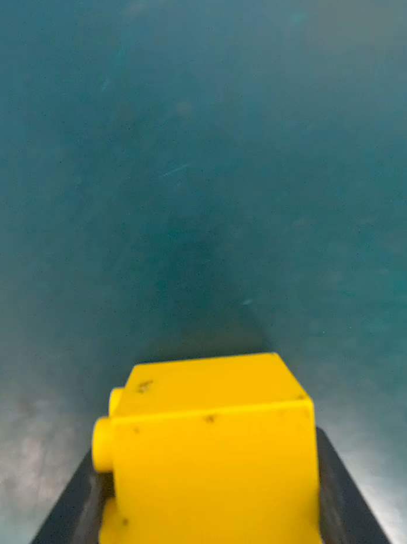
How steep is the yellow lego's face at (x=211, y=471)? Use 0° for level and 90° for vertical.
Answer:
1 degree
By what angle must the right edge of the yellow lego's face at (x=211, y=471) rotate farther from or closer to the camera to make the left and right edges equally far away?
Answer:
turn it 5 degrees closer to the camera
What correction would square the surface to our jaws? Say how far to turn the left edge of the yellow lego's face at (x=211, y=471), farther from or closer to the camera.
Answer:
turn it 2 degrees farther from the camera
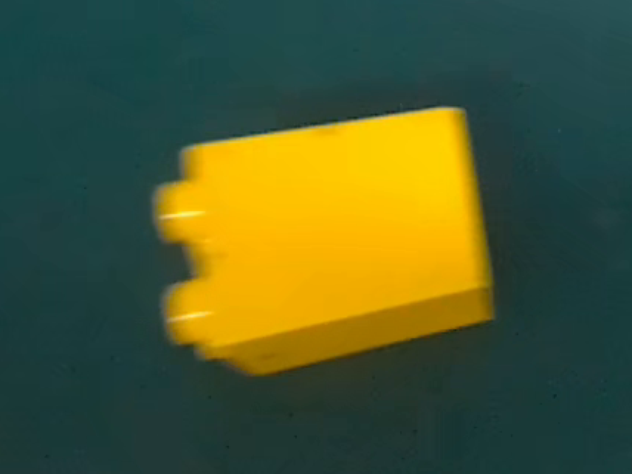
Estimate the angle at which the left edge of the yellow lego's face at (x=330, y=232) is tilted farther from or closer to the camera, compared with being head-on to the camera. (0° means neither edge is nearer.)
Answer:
8 degrees farther
